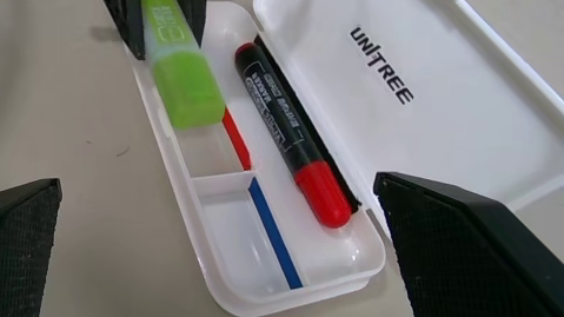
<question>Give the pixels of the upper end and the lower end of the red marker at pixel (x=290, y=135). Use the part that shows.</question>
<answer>(x=241, y=46) and (x=339, y=226)</answer>
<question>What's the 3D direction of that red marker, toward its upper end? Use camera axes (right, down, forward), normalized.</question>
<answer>x=-0.41, y=-0.81, z=0.41</answer>
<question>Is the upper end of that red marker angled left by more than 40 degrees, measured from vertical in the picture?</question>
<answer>no</answer>
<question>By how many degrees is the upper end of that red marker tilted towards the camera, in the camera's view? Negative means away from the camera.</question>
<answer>-28</answer>
